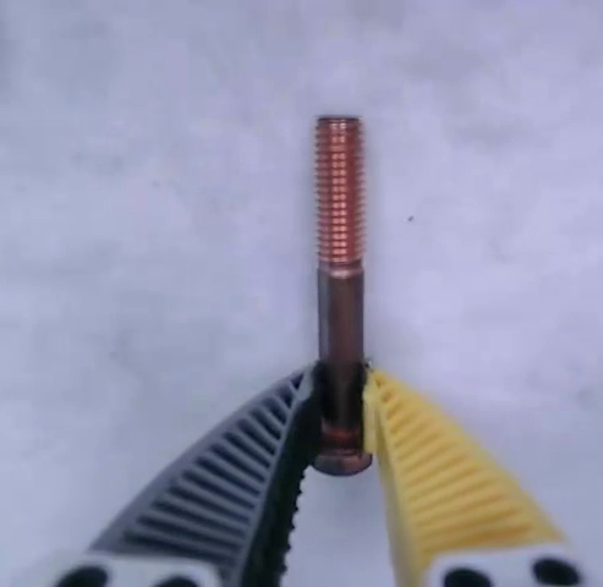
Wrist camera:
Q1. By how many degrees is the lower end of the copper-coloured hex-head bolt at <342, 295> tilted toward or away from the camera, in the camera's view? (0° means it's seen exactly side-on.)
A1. 13° away

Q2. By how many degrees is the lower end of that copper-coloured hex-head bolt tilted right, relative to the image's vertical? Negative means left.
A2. 0

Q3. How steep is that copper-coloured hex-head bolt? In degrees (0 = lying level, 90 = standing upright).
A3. 11°

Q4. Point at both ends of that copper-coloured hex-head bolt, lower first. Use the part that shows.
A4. <343, 475> and <340, 116>

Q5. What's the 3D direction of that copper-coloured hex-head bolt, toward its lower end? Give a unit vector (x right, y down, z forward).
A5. (0.02, 0.98, 0.19)

